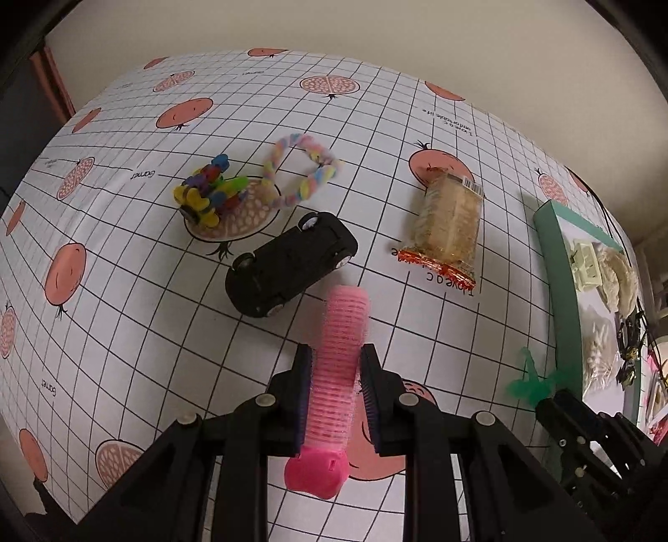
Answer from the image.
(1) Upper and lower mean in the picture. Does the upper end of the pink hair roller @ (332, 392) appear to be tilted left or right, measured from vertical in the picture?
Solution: right
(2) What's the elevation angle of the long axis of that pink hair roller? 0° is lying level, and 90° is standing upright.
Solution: 3°
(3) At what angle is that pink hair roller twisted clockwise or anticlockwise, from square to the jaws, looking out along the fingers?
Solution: 10° clockwise
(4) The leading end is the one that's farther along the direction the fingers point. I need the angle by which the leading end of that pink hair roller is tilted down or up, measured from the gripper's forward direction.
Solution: 52° up
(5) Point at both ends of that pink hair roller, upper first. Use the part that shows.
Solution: (346, 285) and (316, 497)
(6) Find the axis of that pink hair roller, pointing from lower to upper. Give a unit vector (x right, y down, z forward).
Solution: x=0.14, y=-0.89, z=0.44
